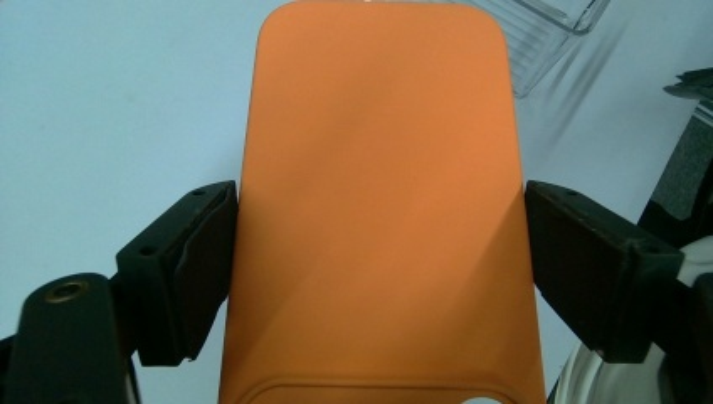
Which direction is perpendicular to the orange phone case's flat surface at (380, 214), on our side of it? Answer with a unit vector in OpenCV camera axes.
[0.01, -0.28, -0.96]
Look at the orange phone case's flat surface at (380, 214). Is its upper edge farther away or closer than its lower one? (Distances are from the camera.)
Farther away
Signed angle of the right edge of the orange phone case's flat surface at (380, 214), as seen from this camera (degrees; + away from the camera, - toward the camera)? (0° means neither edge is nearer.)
5
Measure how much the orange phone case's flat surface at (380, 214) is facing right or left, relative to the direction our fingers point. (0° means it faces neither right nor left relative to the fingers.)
1° right
